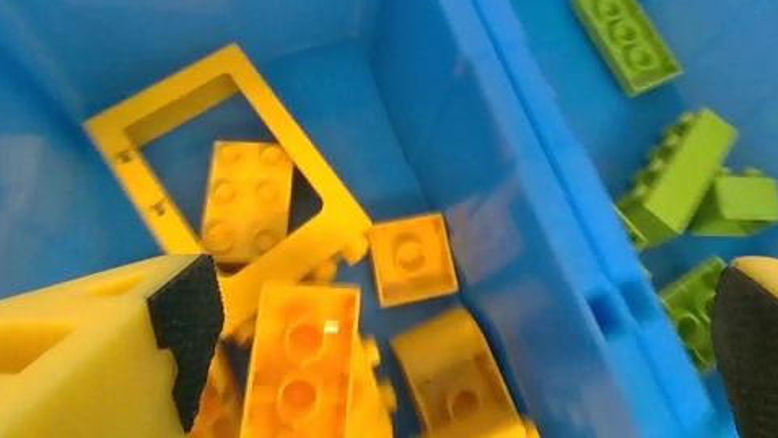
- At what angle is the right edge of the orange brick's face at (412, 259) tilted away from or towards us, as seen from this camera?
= Away by 6 degrees
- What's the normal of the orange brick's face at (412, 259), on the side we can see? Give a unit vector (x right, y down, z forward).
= (0.07, -0.14, -0.99)
